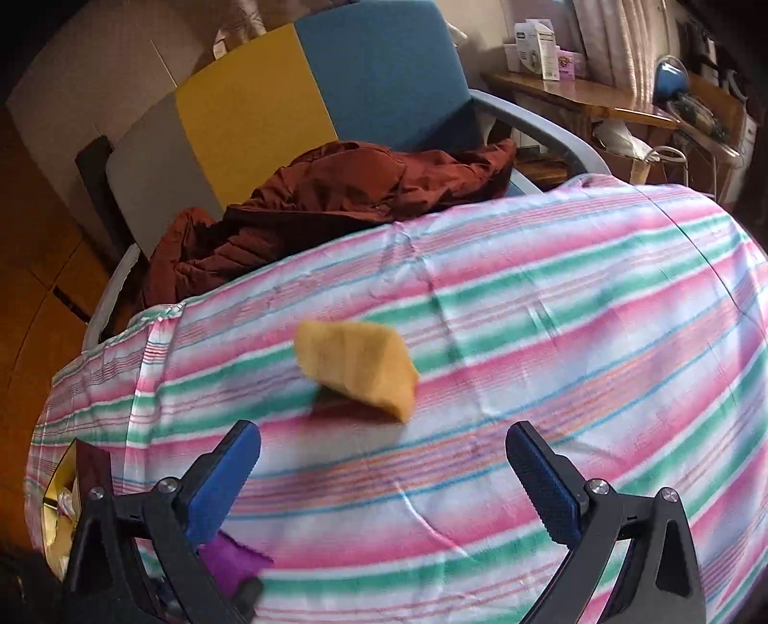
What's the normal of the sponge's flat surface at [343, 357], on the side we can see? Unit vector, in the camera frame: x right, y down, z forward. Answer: x=-0.34, y=-0.39, z=-0.85
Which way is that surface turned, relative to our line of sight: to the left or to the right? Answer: left
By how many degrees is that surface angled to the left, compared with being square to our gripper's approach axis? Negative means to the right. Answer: 24
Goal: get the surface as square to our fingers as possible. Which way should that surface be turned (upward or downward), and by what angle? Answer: turn it down by 35°
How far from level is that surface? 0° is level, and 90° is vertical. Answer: 14°
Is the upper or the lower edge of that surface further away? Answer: upper
